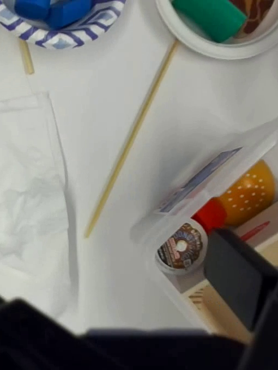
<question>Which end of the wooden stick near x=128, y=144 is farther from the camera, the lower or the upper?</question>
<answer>upper</answer>
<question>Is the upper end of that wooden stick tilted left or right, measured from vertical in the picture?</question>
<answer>right</answer>
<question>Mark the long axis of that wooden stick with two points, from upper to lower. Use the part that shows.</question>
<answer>x=176, y=39 and x=85, y=238</answer>
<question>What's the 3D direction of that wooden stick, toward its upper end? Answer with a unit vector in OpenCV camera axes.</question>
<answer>[0.40, -0.91, 0.10]</answer>
